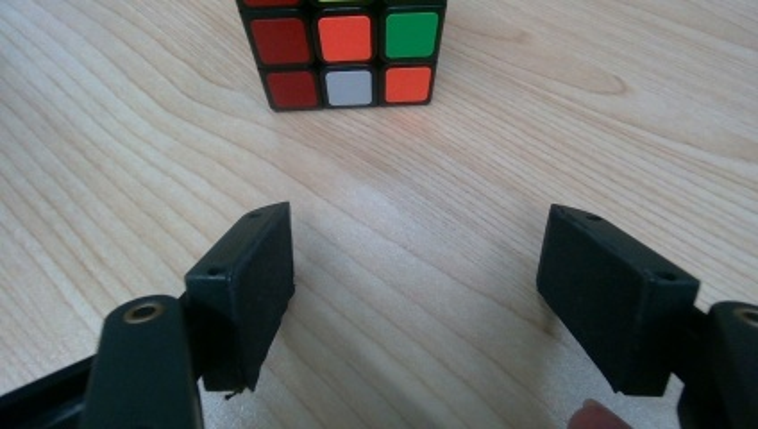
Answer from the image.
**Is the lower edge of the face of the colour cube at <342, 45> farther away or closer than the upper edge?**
Farther away.

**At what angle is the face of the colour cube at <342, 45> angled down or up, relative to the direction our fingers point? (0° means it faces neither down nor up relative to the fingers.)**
Down by 39°.

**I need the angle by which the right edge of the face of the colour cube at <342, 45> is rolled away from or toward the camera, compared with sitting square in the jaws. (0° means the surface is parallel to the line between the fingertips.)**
Away by 4°.

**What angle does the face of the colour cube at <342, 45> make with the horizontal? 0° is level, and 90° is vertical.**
86°.

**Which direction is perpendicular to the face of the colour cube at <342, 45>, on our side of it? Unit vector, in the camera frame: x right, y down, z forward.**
(0.07, 0.84, -0.54)

